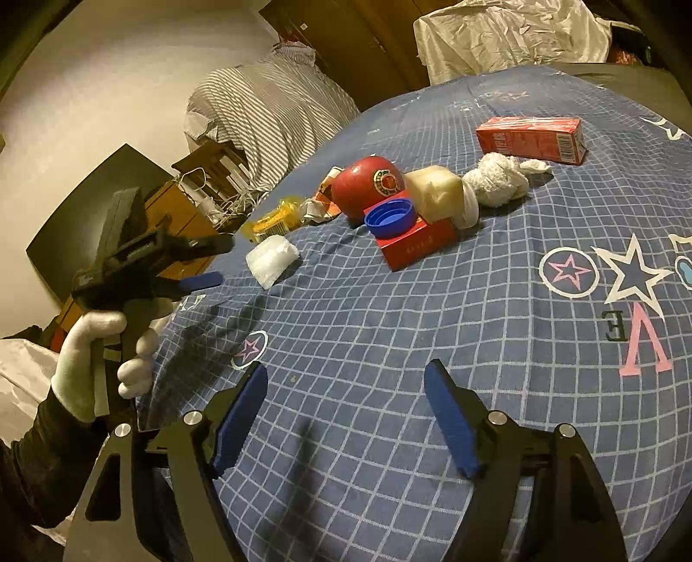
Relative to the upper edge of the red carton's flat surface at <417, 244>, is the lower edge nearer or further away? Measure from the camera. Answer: further away
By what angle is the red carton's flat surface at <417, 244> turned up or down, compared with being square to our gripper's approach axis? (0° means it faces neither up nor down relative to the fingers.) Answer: down by 20°
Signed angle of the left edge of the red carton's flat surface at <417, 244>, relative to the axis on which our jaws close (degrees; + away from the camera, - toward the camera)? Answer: 0
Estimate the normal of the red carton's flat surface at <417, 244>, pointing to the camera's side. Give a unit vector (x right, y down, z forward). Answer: (0.00, 0.53, -0.85)
